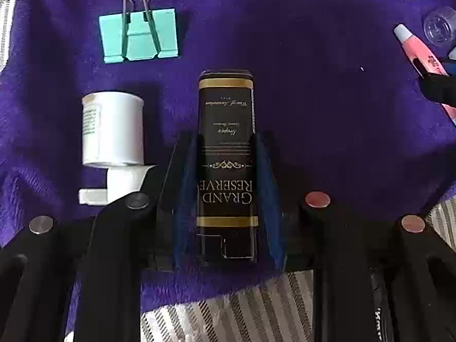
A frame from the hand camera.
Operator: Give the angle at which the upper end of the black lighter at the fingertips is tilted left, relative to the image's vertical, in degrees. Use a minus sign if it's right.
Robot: 1
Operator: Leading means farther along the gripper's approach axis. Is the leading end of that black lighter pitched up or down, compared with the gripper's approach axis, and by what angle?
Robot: 50 degrees up
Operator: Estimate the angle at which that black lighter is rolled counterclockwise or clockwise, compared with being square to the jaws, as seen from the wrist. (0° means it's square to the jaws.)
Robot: 2 degrees counterclockwise
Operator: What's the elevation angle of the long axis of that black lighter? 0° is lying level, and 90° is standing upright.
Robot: 1 degree
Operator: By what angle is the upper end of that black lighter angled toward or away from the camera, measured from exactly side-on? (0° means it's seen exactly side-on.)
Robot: 5 degrees away from the camera
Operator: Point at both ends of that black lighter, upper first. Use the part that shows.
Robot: (224,70) and (228,264)
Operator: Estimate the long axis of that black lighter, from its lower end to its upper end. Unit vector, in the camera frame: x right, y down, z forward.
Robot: (-0.02, -1.00, 0.07)
